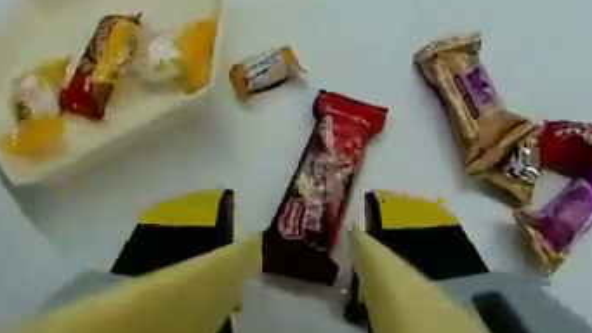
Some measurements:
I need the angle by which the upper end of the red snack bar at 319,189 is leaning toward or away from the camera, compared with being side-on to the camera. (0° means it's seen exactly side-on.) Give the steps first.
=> Ends: upper 354,98; lower 281,277
Axis, lower to upper (right, down, forward): (0.36, -0.82, 0.44)
Result: 26° away from the camera
